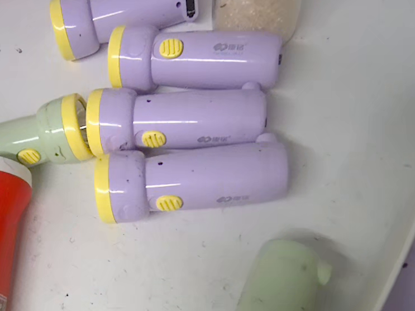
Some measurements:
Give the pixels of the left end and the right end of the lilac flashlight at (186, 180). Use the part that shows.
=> (95, 193) and (288, 166)
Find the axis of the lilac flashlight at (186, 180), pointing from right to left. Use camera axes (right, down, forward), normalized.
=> x=-0.98, y=0.11, z=-0.14
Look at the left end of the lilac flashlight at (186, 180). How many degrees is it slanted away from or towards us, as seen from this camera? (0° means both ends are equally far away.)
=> 5 degrees towards.
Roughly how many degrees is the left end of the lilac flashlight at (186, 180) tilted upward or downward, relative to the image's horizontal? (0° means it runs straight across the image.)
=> 8 degrees down.
